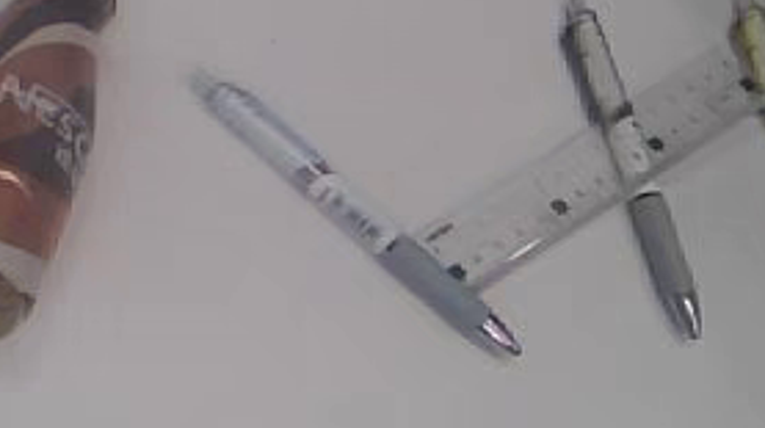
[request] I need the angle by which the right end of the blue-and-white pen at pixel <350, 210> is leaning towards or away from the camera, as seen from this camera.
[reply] towards the camera by 2 degrees
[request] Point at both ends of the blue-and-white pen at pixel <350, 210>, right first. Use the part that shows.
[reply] <514, 357> and <198, 71>
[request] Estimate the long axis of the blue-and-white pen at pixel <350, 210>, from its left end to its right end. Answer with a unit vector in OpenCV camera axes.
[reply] x=0.72, y=0.69, z=-0.02
